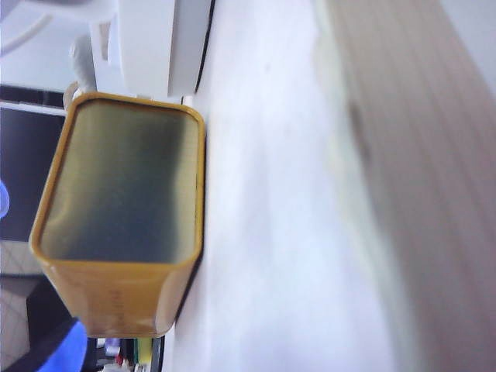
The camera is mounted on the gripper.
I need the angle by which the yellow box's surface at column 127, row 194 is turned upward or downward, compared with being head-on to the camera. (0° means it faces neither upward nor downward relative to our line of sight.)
upward by 29 degrees

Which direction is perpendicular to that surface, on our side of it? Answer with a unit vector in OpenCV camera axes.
(0.27, -0.50, -0.82)

